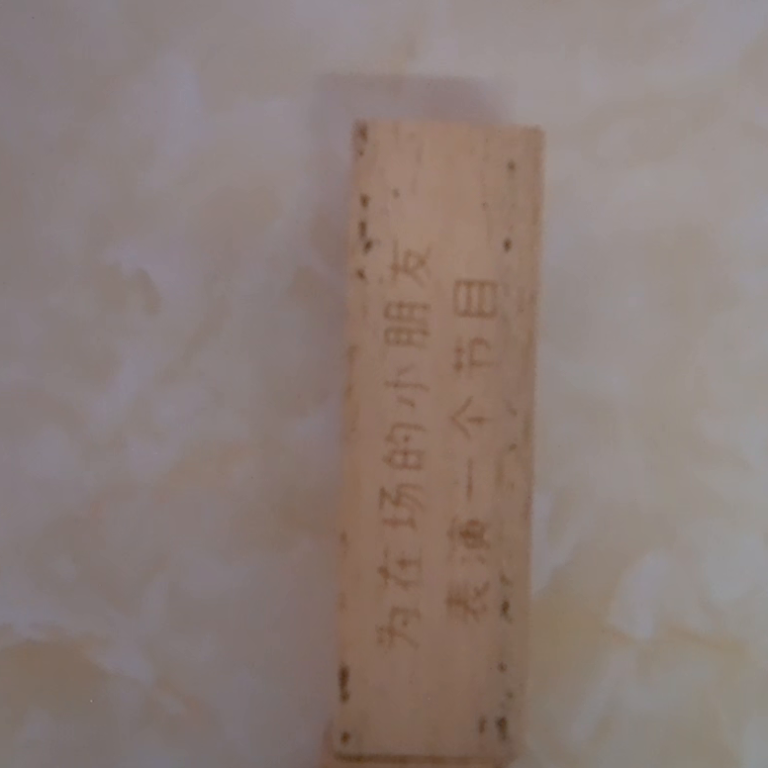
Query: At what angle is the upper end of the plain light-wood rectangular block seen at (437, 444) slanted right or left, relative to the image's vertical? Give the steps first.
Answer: Ends: upper (443, 123); lower (430, 759)
Result: 1 degree right
